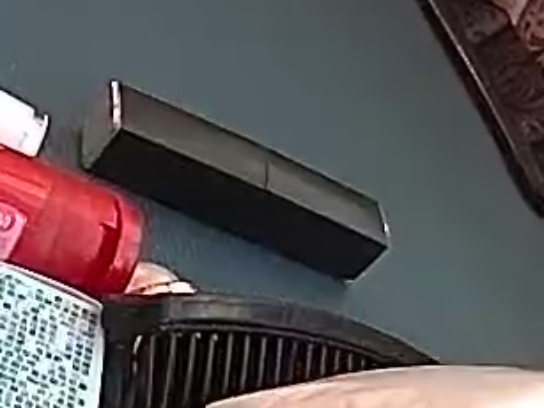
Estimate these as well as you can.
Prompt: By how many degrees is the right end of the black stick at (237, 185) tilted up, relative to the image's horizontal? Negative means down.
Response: -25

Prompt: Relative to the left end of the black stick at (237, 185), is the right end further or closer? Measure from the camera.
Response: Further

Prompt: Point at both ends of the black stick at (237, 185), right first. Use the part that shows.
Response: (383, 257) and (88, 117)

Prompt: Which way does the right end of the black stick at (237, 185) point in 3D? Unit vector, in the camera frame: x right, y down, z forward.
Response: [0.79, 0.37, 0.49]

